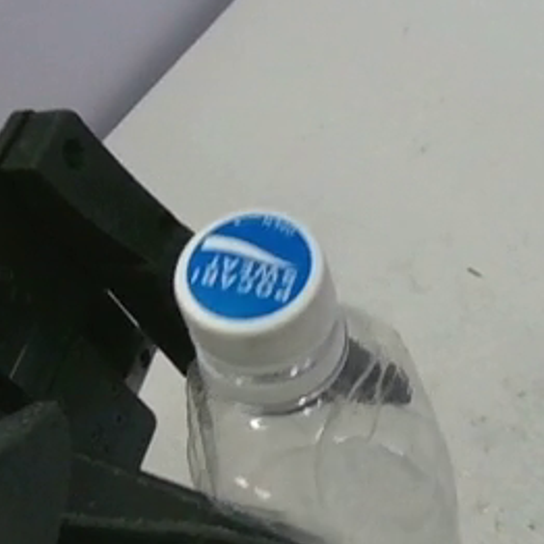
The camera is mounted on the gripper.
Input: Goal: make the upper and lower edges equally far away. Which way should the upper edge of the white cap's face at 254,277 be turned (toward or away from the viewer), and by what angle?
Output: Turn it 30° toward the viewer.
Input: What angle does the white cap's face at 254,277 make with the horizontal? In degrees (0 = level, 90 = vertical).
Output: 15°.
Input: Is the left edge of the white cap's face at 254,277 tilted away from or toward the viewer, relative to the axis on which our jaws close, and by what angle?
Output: 4° away.
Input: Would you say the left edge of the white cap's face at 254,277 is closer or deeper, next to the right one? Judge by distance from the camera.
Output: Deeper.
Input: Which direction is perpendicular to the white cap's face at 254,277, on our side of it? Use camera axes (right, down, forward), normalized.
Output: x=-0.13, y=-0.50, z=-0.86
